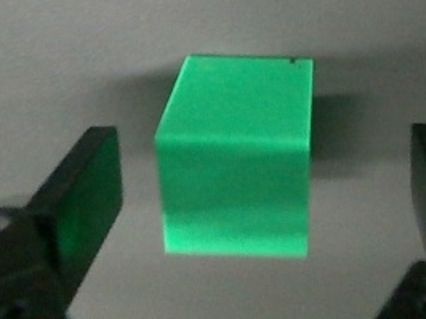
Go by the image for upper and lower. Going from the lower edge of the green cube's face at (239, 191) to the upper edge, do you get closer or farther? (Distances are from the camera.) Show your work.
Normal (right, down, forward): x=-0.15, y=0.60, z=-0.79
Result: closer

